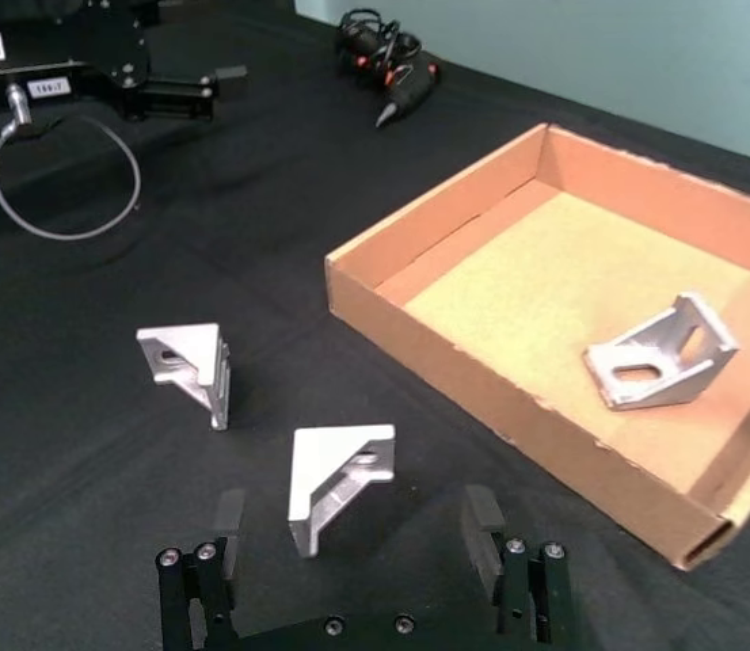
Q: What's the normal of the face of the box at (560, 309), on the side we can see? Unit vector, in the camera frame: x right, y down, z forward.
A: [0.02, -0.69, -0.72]
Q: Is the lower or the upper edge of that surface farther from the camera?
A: The upper edge
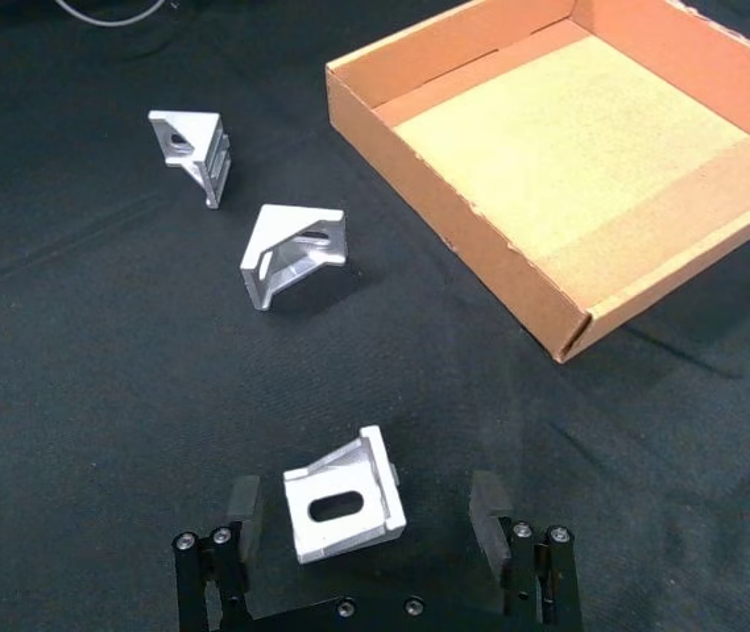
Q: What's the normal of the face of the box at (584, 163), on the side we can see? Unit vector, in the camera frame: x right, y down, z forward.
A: [0.04, -0.50, -0.87]
